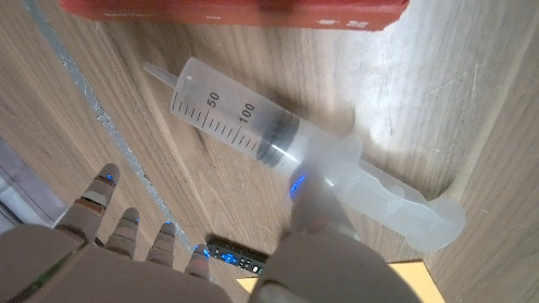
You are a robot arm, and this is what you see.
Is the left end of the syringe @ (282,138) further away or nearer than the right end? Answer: Nearer
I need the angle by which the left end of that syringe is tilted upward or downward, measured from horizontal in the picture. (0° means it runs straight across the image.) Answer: Up by 29 degrees
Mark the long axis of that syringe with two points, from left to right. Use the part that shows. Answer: (145,62) and (456,236)
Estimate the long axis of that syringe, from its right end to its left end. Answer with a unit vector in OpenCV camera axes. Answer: [-0.86, -0.48, -0.17]
